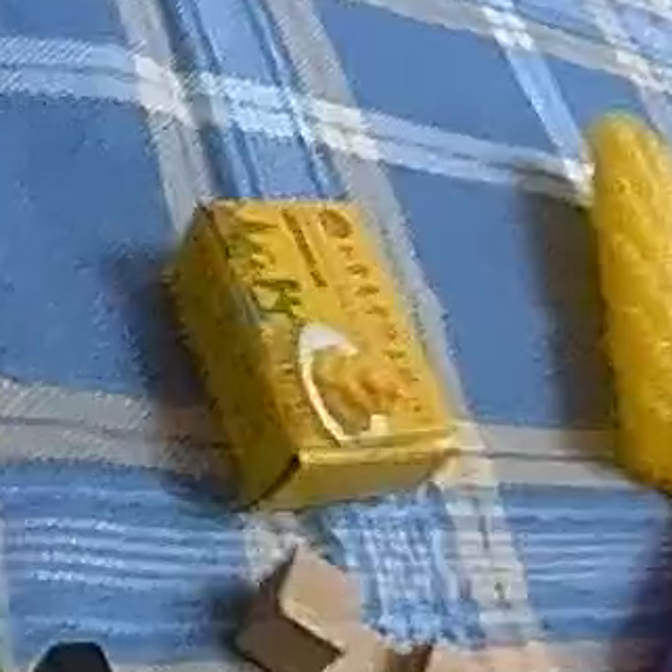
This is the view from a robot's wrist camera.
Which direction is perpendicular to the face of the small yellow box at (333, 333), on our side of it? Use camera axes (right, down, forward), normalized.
(0.48, -0.56, -0.67)

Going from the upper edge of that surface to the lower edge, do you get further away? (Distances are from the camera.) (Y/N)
N

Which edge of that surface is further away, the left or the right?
right

